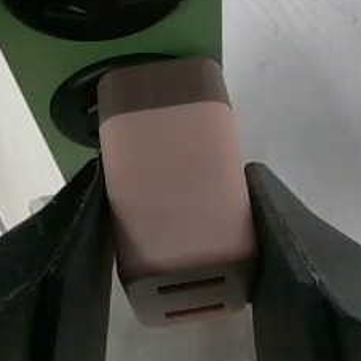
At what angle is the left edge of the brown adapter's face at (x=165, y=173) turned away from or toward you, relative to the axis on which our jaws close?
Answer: away by 4 deg
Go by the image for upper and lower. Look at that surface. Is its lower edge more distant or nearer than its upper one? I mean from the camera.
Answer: nearer
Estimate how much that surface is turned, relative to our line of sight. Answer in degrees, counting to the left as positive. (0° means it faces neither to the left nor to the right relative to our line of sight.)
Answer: 6
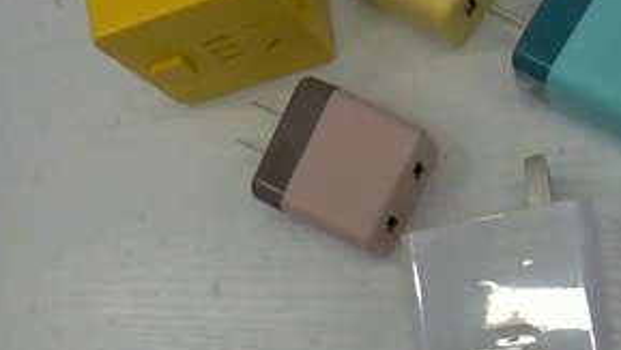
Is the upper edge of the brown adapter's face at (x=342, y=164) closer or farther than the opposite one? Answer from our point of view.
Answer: farther
